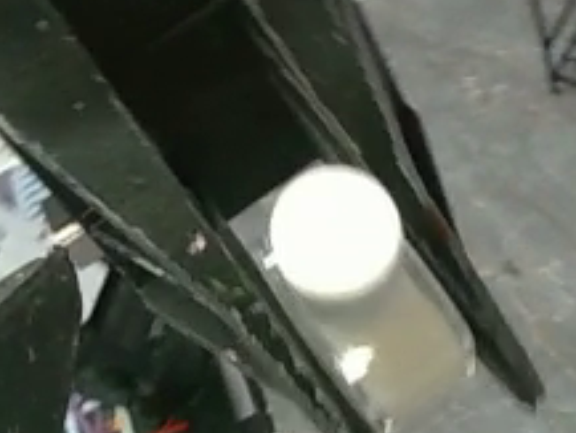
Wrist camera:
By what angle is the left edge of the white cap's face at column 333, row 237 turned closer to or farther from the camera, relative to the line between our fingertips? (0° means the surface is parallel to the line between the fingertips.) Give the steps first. Normal (right, down, forward): [-0.13, -0.62, -0.77]
Line between the fingertips: [1.00, 0.00, -0.08]
Result: 4° farther.
